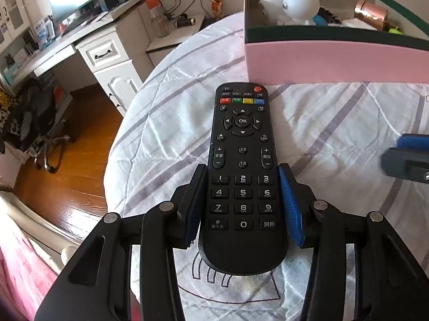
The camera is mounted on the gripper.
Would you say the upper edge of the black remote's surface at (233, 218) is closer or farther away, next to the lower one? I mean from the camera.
farther away
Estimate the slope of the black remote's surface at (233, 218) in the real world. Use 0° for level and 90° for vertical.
10°
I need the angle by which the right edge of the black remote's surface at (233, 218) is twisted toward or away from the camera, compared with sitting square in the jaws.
away by 2°
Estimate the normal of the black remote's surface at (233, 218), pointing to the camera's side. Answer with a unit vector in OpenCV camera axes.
[-0.06, -0.52, -0.85]
